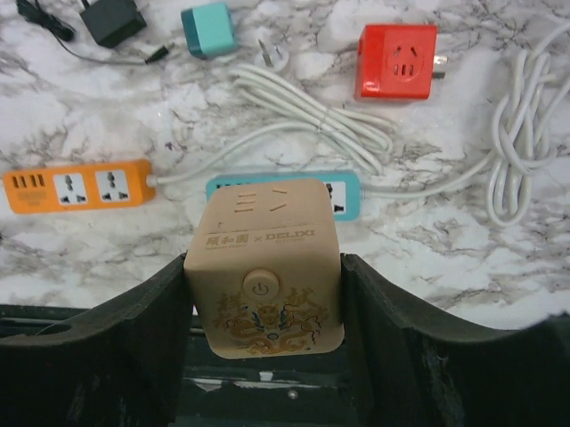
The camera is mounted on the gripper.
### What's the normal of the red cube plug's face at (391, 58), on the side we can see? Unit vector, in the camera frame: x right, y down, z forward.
[-0.12, 0.24, -0.96]

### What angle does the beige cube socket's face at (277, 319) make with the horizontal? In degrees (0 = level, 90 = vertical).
14°

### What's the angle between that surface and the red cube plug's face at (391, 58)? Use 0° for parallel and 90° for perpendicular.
15°

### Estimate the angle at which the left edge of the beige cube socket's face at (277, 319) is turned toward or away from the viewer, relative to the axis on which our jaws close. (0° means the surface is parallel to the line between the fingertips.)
0°

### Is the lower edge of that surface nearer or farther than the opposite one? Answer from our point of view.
Farther

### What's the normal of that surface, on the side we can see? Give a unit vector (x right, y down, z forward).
[-0.01, 0.46, -0.89]

